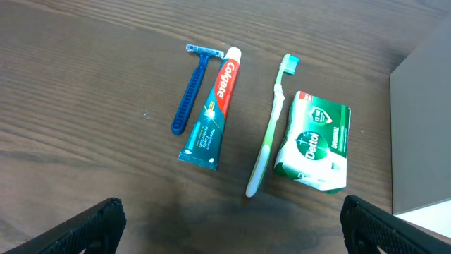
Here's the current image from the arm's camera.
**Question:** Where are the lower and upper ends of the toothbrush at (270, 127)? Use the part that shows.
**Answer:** (254, 199) and (286, 54)

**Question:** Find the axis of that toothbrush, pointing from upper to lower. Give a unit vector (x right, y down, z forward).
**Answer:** x=-0.28, y=0.80, z=-0.53

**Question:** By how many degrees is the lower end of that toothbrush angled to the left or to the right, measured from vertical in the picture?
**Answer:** to the left by 13 degrees

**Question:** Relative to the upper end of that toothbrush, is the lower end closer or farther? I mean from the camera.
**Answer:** closer

